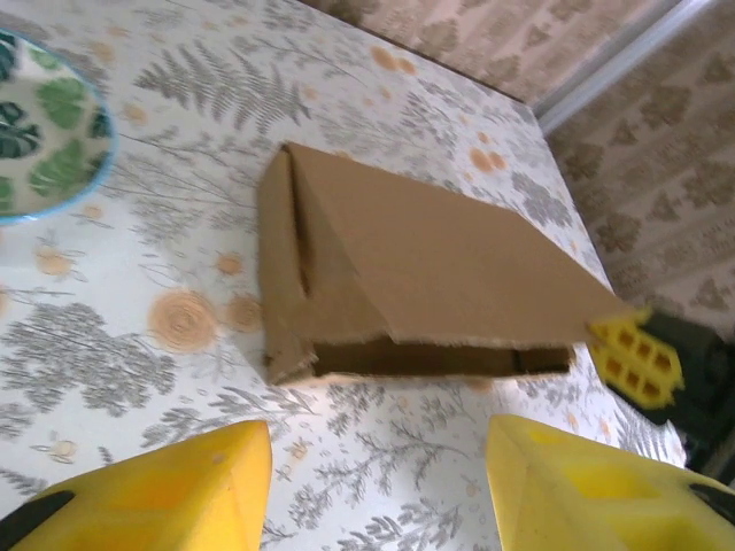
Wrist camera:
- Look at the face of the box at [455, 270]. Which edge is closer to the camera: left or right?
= Left.
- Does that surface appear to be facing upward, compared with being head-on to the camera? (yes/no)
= Yes.
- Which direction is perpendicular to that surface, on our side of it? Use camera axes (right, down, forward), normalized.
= (0.40, -0.76, -0.51)
